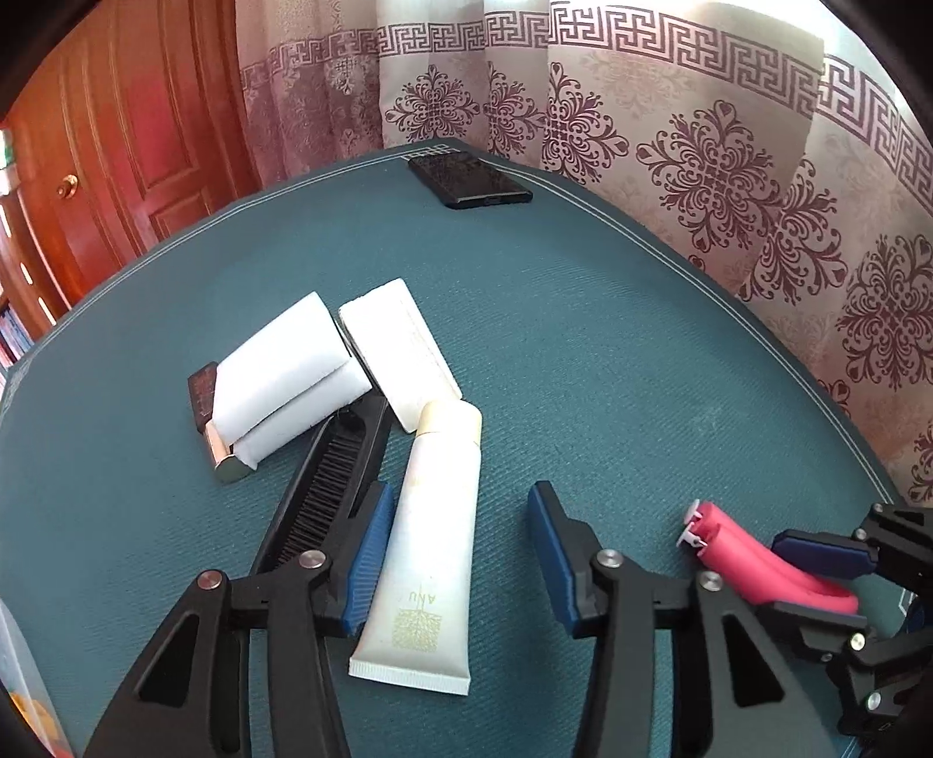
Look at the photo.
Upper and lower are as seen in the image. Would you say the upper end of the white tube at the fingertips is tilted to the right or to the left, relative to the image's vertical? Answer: To the right.
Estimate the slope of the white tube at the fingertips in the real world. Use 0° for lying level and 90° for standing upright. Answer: 5°.
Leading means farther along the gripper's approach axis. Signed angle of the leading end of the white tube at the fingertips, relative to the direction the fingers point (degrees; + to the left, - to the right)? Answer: -9
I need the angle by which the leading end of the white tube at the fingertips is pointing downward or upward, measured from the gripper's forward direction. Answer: 34° upward.
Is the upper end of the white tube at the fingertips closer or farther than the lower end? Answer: Farther.
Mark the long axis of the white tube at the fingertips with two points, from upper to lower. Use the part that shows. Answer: x=455, y=400 and x=406, y=687
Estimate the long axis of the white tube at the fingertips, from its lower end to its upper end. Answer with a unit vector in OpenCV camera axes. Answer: x=0.11, y=-0.72, z=0.69
